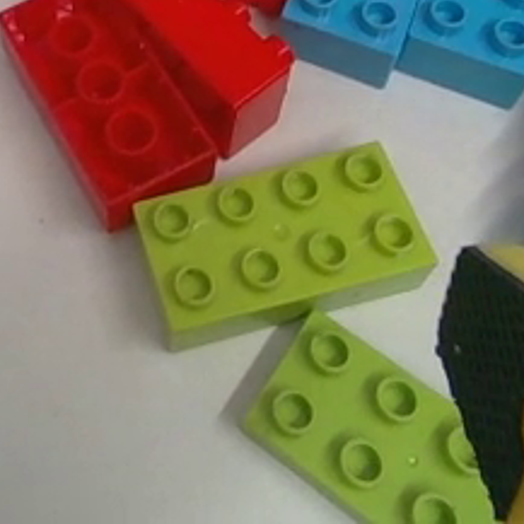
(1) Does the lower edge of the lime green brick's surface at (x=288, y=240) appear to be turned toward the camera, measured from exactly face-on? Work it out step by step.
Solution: Normal (right, down, forward): x=0.13, y=-0.30, z=-0.94
Result: Yes
